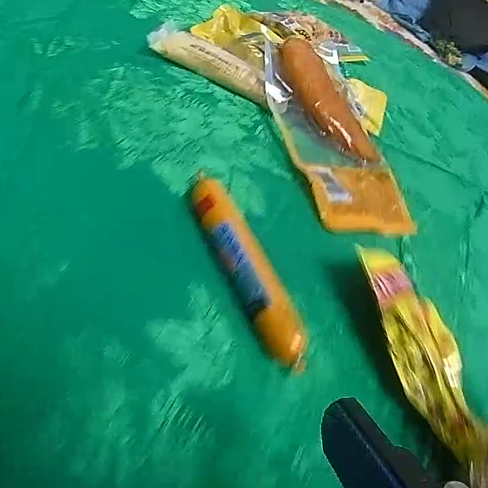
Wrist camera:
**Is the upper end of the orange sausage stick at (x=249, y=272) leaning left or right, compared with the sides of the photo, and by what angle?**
29° left

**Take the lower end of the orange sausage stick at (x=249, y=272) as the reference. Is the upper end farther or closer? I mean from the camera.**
farther

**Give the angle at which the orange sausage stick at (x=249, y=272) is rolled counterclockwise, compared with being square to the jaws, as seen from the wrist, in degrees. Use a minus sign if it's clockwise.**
28

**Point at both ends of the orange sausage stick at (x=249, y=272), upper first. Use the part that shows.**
(x=196, y=178) and (x=299, y=368)

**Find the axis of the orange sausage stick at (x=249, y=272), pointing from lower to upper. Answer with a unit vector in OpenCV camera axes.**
(-0.46, -0.80, 0.38)

